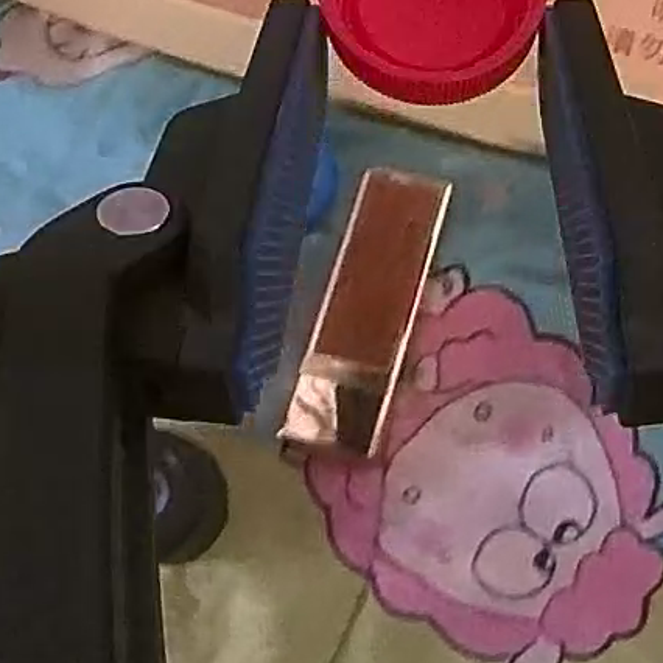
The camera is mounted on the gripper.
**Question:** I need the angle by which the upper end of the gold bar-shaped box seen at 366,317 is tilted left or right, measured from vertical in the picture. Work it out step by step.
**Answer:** Ends: upper 407,171; lower 323,461
Result: right by 16 degrees

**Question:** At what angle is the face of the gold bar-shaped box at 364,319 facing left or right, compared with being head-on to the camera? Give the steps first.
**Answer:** Normal (right, down, forward): [-0.14, -0.23, -0.96]
Result: left by 7 degrees

